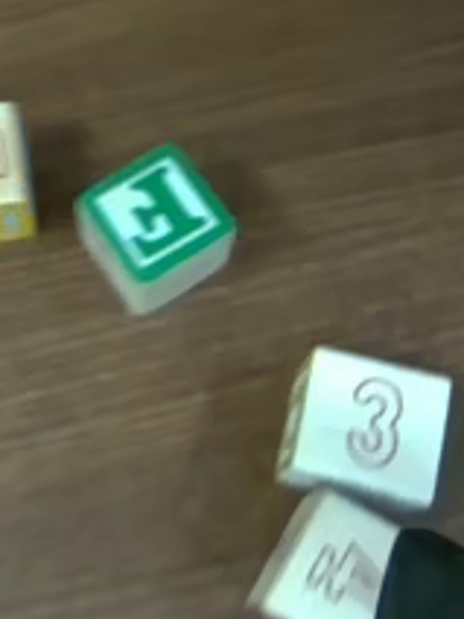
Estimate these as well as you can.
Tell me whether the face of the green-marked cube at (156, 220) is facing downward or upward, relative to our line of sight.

Upward.

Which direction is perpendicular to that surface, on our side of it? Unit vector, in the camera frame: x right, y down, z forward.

(0.09, -0.24, -0.97)

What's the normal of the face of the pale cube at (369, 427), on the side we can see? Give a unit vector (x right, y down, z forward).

(0.11, -0.22, -0.97)

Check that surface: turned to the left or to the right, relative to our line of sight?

To the right.

